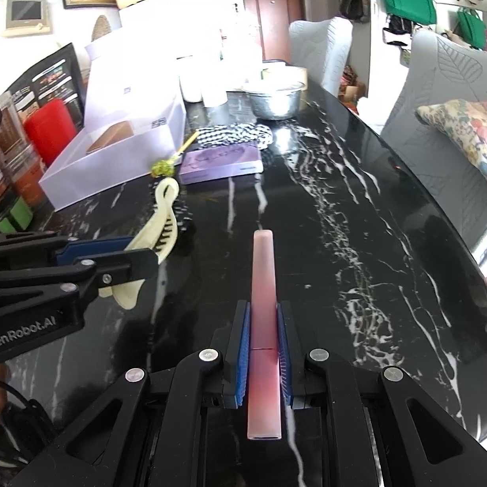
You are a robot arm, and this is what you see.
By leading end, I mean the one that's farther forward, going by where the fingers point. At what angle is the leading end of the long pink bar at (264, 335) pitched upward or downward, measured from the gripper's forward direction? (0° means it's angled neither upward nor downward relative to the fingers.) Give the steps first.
Ends: upper (263, 230); lower (265, 439)
Axis, lower to upper (right, down, forward): (0.05, -0.71, 0.70)
Fingers: (0.08, -0.26, 0.96)
Result: 30° upward
